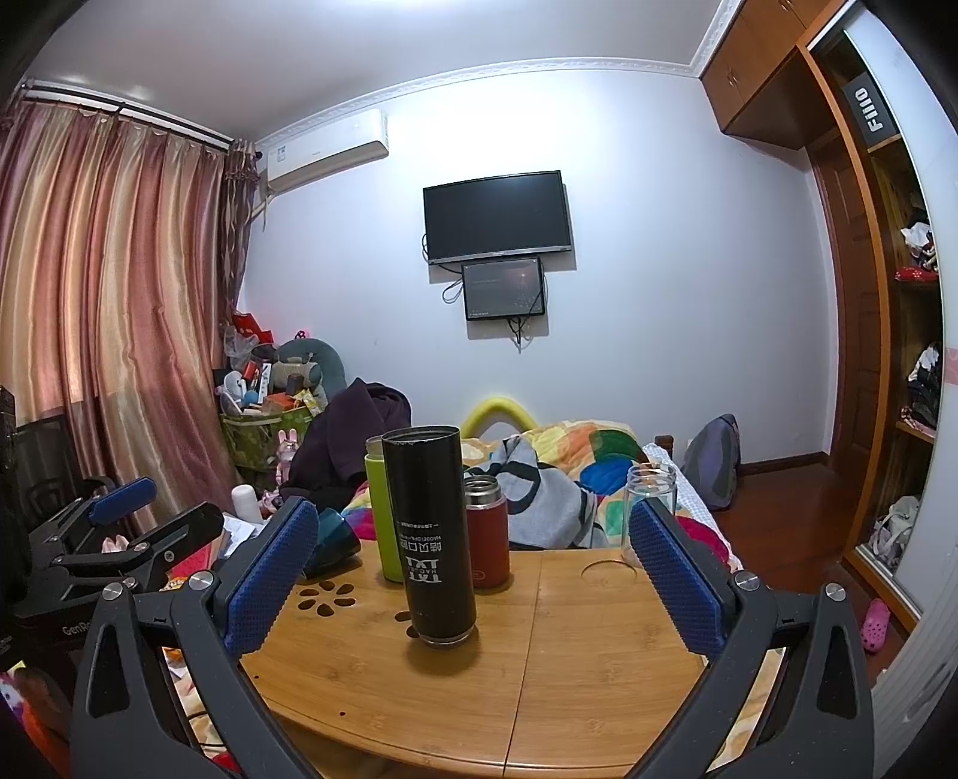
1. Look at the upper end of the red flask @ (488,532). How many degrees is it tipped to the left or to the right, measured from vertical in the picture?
to the left by 6°
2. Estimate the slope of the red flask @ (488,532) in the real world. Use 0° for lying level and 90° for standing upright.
87°
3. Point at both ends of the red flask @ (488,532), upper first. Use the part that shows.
(483,475) and (494,590)
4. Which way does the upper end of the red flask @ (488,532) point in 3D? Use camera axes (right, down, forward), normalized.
(-0.10, -0.99, -0.03)
